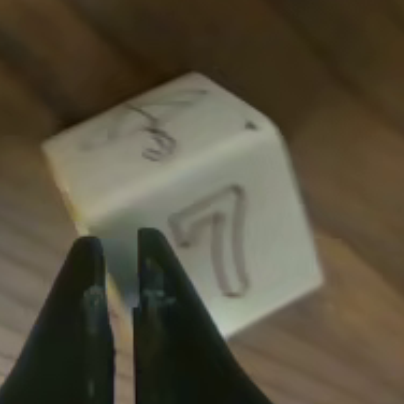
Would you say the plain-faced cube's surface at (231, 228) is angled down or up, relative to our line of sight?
down

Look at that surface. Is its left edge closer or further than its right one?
closer

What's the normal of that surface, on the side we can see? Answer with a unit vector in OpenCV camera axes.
[0.41, 0.35, -0.84]

